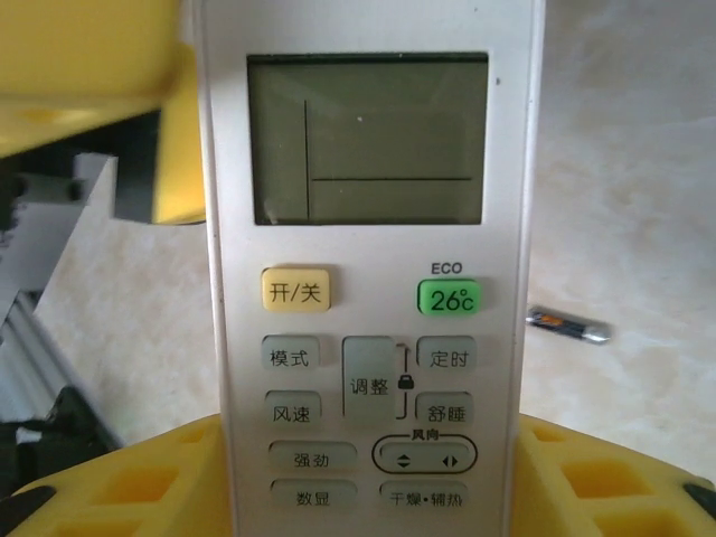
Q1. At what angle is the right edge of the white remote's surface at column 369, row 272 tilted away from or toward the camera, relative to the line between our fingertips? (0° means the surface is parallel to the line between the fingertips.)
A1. Toward by 2°.

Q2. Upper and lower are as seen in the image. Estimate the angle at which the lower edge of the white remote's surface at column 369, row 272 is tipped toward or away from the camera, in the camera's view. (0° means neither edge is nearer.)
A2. Away by 10°.

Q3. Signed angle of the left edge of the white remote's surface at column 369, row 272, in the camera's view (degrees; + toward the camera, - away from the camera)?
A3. -1

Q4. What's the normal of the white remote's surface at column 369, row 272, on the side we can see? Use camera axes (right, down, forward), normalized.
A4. x=-0.04, y=0.16, z=-0.99

